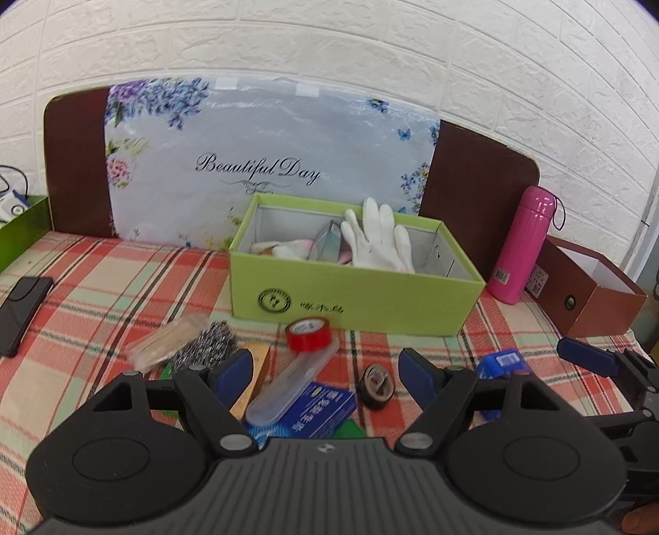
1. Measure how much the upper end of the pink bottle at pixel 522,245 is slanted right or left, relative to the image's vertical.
21 deg right.
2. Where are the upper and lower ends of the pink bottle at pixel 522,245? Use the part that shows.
541,187 and 499,300
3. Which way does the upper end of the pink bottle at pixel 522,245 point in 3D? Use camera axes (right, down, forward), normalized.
x=0.25, y=-0.91, z=-0.33
